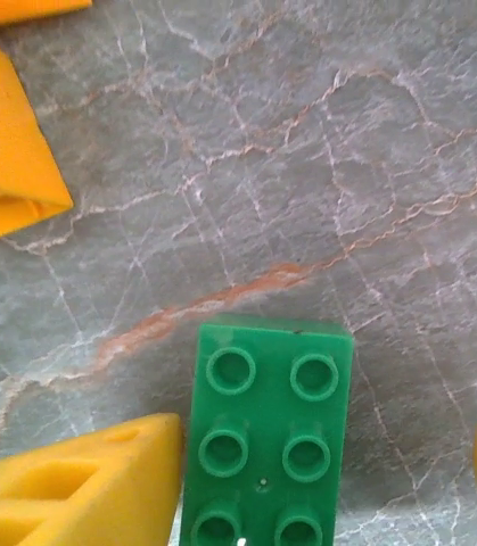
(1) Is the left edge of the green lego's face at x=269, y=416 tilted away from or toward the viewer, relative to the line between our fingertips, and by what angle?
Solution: Toward by 4 degrees
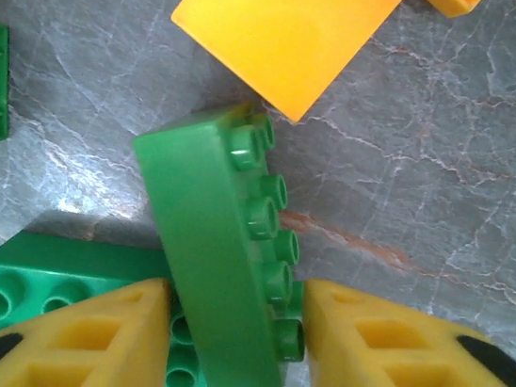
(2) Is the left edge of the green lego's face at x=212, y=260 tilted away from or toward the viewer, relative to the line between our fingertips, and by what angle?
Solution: Away by 7 degrees
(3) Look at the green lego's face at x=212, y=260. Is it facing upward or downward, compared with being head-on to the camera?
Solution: Down
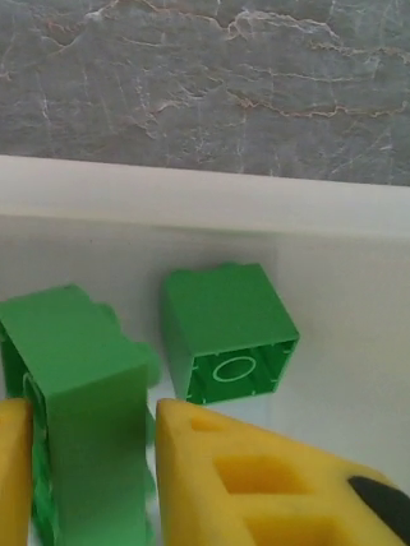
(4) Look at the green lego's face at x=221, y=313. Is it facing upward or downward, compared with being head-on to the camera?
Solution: Up
